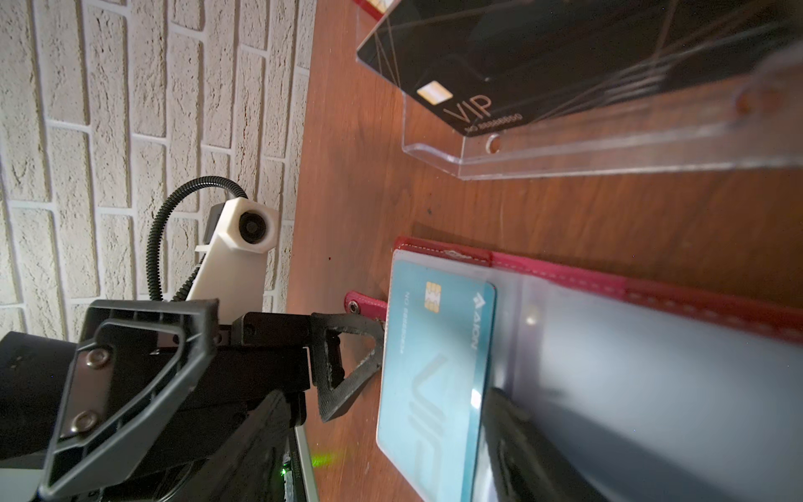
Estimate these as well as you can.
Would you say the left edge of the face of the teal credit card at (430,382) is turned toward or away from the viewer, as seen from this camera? Away.
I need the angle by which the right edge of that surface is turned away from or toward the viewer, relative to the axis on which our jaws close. Toward by 49°.
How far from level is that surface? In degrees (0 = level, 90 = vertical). 15°.
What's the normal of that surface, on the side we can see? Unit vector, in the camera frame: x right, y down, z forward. [-0.71, 0.01, -0.71]
